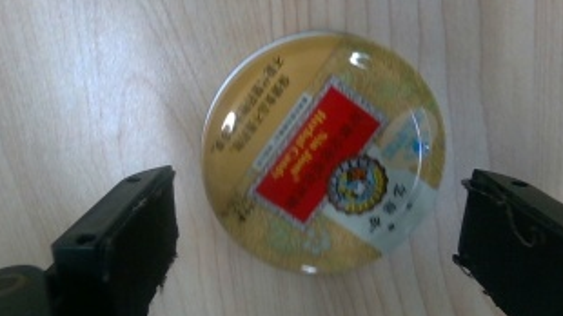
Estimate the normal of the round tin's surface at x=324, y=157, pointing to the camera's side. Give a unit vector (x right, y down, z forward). x=0.09, y=0.25, z=-0.96
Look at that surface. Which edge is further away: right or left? Right
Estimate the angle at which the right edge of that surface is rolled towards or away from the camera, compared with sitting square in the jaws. Away by 5°
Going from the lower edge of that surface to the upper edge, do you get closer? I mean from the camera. Yes
